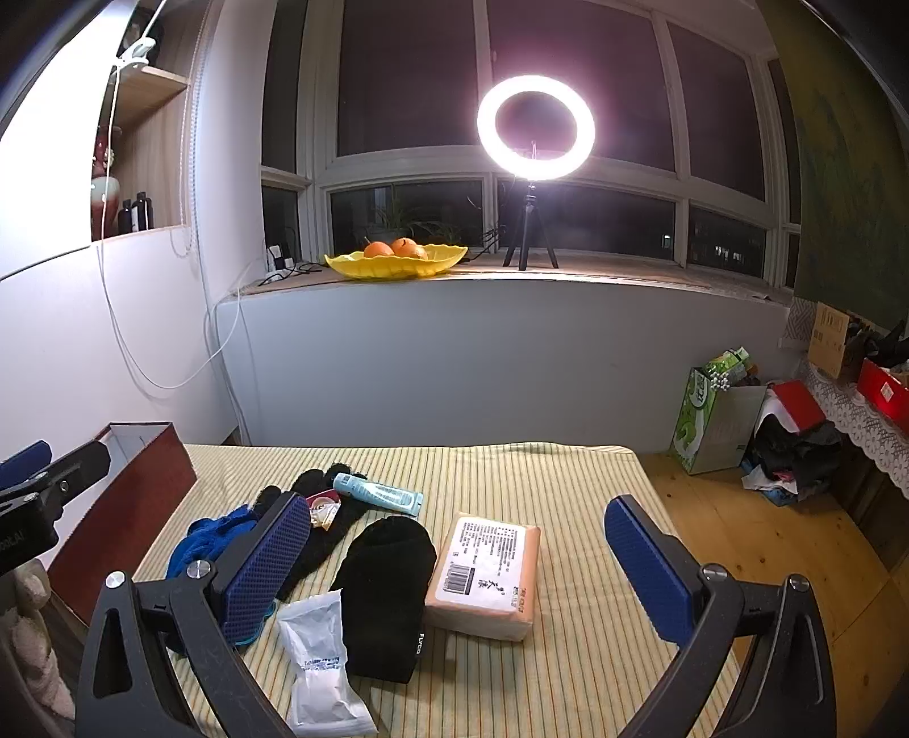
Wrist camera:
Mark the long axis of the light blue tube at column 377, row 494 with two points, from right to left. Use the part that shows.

column 421, row 506 and column 333, row 481

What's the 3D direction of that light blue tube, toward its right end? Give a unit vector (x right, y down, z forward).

x=0.96, y=0.28, z=0.05

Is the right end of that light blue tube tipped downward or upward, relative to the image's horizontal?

down

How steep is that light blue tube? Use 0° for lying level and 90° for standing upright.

16°

